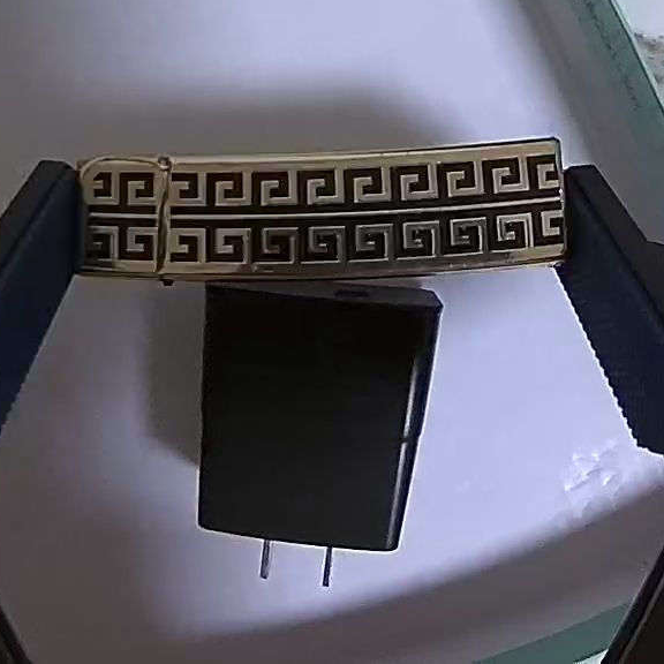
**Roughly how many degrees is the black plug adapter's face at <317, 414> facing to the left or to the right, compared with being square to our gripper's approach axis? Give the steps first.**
Normal (right, down, forward): x=-0.05, y=0.20, z=-0.98
Fingers: x=-0.03, y=-0.69, z=0.72
Result: left by 6 degrees

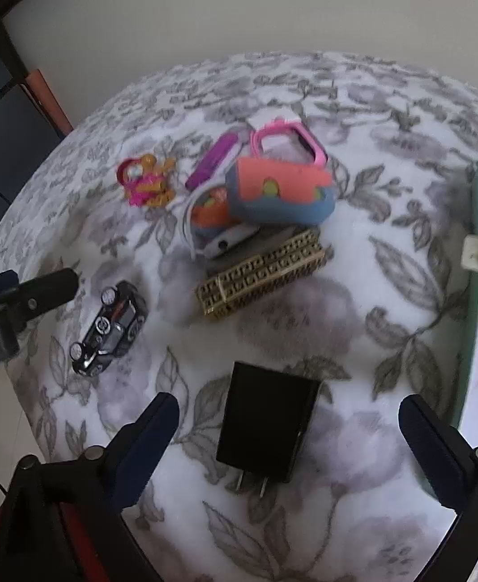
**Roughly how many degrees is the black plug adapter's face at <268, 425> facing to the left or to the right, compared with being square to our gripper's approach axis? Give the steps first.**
Normal (right, down, forward): x=-0.34, y=-0.35, z=-0.87
Fingers: x=0.17, y=-0.17, z=0.97
Result: left by 13 degrees

